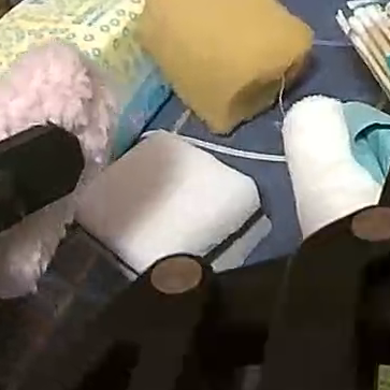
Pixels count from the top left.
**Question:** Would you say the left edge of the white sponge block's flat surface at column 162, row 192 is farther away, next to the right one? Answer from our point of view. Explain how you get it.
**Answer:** Normal (right, down, forward): (-0.27, -0.71, -0.66)
Result: Yes.

